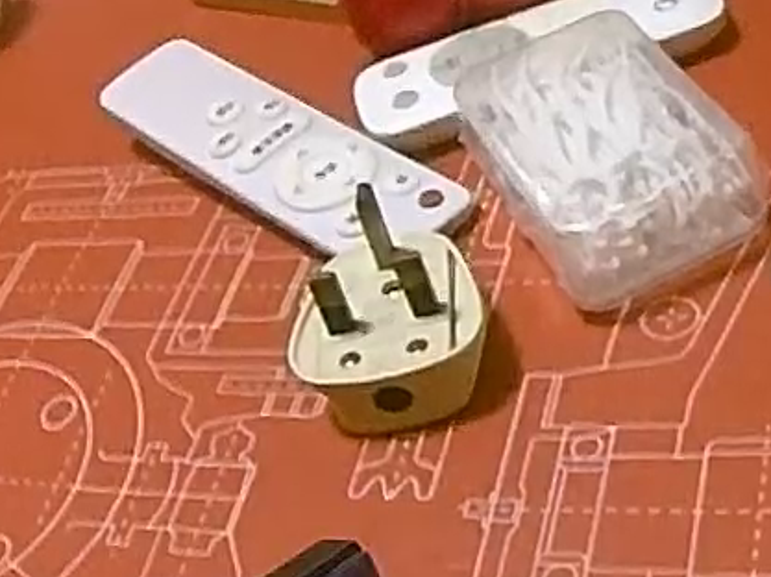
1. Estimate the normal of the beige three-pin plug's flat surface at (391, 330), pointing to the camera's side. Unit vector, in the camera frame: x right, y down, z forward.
(-0.28, -0.68, -0.68)
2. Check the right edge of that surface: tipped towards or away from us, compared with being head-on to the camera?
Towards.
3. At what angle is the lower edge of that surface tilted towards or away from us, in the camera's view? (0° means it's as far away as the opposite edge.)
43 degrees towards.
